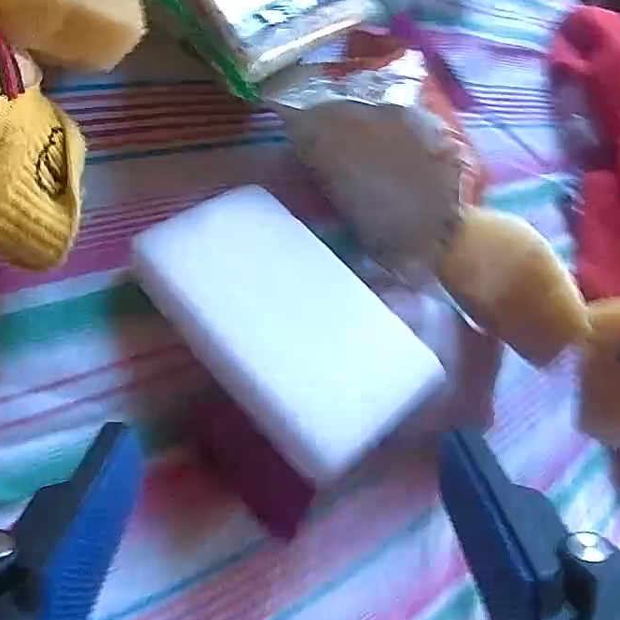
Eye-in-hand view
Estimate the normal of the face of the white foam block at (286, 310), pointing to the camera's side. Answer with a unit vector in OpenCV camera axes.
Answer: x=0.31, y=-0.50, z=-0.81
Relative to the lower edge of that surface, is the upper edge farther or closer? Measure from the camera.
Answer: farther
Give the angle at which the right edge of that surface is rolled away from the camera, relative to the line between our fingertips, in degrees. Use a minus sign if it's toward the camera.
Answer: 15
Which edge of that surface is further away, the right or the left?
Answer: the right edge
